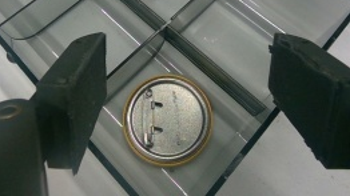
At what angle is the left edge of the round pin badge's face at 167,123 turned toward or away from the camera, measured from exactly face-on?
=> 0 degrees
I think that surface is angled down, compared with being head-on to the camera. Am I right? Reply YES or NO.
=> NO
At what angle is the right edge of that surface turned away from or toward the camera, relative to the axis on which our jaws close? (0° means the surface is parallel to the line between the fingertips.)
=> 1 degree toward
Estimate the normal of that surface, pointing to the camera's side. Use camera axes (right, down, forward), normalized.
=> (0.03, -0.29, -0.96)
